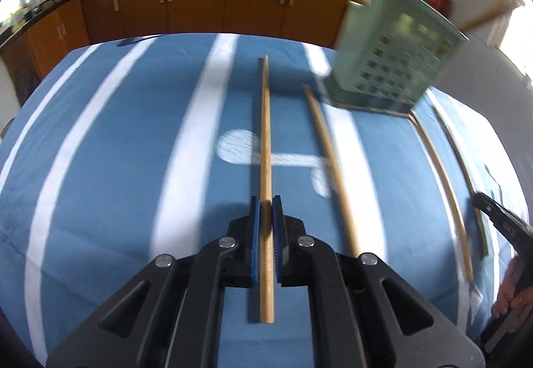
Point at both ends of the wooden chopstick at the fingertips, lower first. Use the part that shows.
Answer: column 266, row 323 and column 265, row 55
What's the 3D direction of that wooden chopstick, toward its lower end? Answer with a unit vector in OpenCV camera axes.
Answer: (0.01, 0.89, -0.46)
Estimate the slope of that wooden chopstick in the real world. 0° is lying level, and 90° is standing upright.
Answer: 1°.
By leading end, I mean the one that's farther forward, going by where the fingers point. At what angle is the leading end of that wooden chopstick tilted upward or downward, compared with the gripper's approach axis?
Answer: 38° up.
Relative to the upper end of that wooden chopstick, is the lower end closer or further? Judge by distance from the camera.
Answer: Closer.
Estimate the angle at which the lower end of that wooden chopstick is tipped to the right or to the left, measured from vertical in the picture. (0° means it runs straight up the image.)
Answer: 0°.
